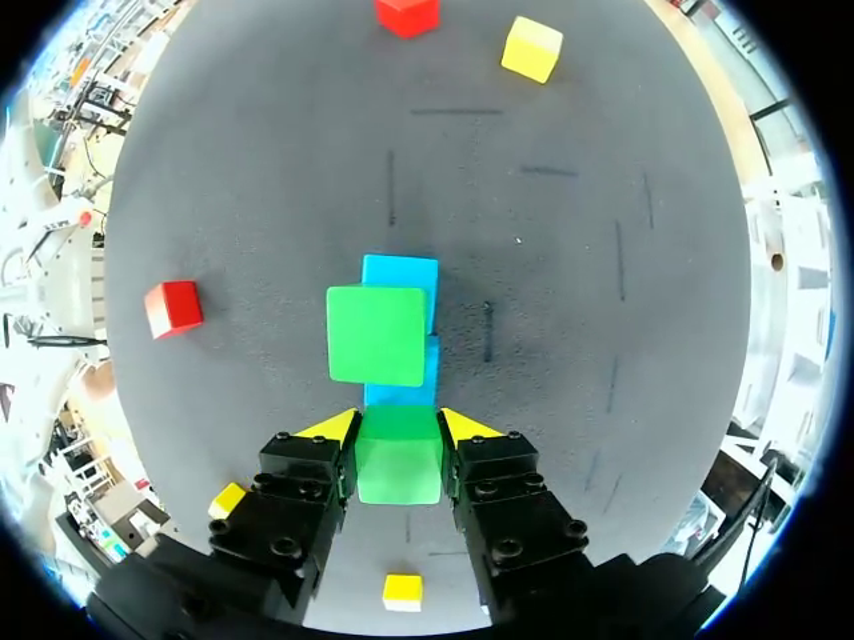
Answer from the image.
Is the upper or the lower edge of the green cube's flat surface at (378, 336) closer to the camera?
the upper edge

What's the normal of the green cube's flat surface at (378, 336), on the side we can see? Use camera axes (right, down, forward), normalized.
x=-0.03, y=0.15, z=-0.99

